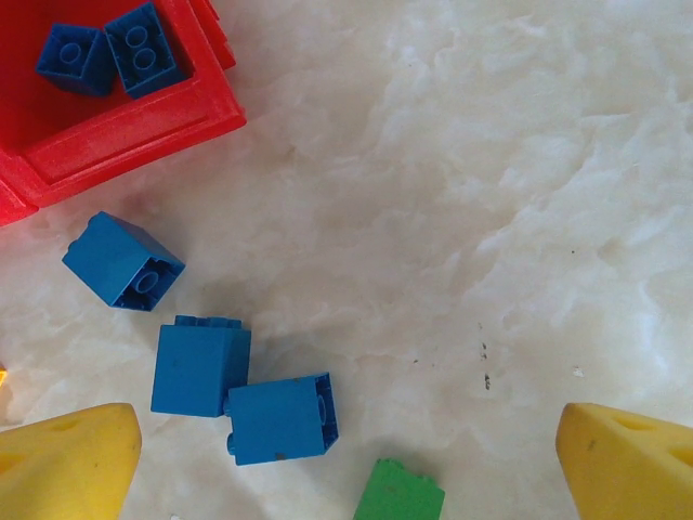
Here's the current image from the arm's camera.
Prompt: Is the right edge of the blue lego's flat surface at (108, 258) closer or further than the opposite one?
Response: closer

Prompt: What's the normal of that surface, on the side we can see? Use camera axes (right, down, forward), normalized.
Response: (-0.16, -0.20, -0.97)

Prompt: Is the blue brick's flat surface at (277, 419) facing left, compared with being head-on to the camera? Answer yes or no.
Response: yes

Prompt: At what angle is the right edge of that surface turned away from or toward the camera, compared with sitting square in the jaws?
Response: toward the camera by 9 degrees

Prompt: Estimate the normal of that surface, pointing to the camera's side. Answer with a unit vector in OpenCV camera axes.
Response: (-0.16, -0.20, -0.97)

